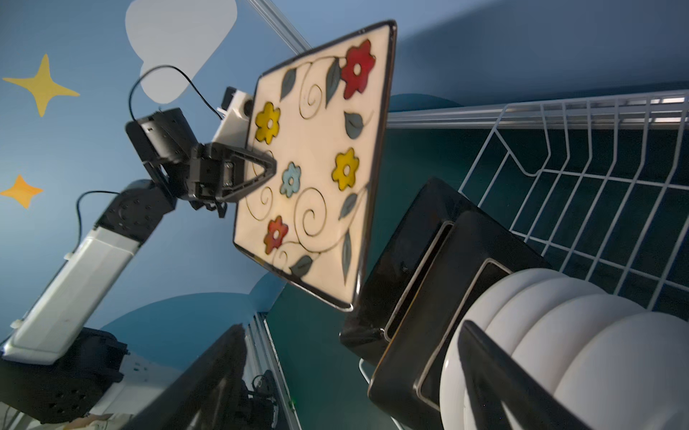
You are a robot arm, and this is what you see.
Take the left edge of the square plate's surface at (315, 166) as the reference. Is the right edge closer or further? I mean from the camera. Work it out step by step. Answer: Normal (right, down, forward): (-0.64, -0.04, -0.77)
Result: Closer.
